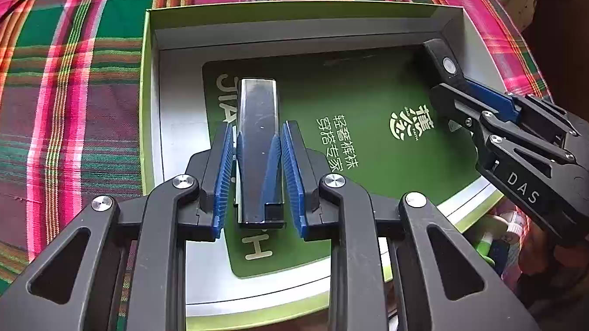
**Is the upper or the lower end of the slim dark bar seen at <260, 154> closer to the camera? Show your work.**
Ends: upper <259, 77>; lower <260, 229>
Axis, lower to upper (right, down, forward): [-0.06, -0.98, 0.21]
Result: Lower

